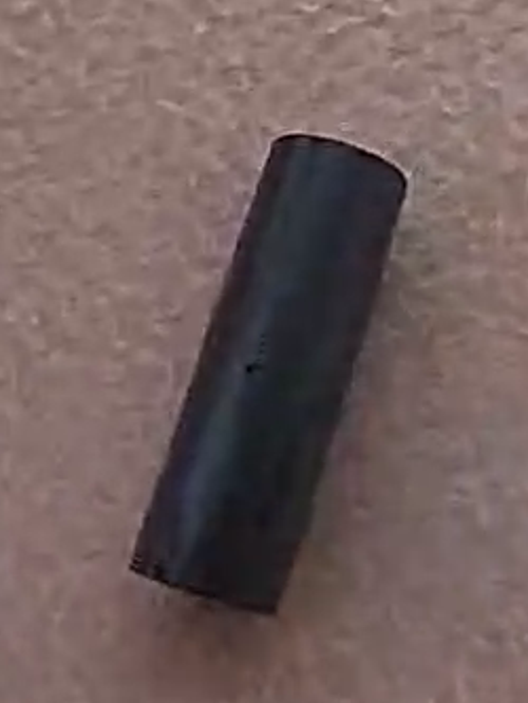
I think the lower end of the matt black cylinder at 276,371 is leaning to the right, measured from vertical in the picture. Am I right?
no
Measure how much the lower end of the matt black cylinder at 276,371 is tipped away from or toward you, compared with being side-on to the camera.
7 degrees toward
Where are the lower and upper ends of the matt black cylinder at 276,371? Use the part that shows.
203,597 and 347,144
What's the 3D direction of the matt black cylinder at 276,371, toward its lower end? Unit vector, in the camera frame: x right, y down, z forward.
(-0.30, 0.94, -0.14)
